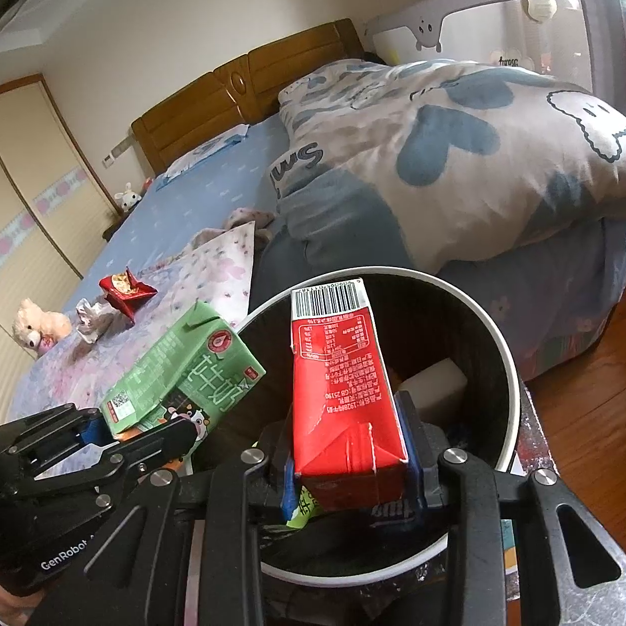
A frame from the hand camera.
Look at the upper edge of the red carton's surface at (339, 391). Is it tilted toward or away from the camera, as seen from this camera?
away from the camera
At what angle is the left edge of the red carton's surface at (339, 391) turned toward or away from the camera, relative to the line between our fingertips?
7 degrees away from the camera
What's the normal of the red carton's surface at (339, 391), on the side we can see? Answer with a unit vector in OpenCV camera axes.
(-0.20, -0.73, -0.66)
